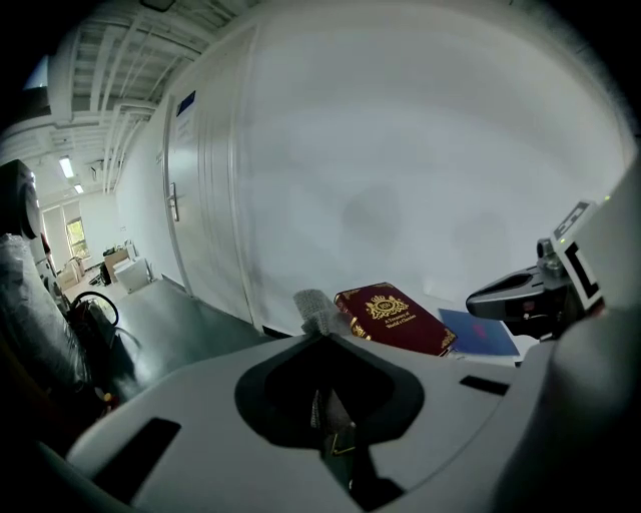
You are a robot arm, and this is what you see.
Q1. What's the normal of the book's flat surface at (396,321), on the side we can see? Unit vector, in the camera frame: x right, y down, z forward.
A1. (0.01, -0.92, -0.39)

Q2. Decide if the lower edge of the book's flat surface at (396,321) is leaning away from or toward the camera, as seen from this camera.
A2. Toward

